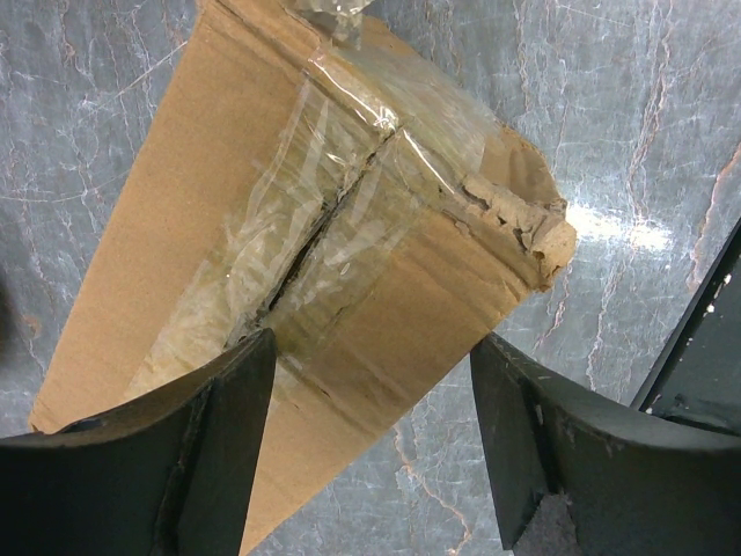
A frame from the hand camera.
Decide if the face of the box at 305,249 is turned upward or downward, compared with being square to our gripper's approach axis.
up

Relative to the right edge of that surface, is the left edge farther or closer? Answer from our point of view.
farther

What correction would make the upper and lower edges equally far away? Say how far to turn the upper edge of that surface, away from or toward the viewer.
turn it away from the viewer by 17 degrees

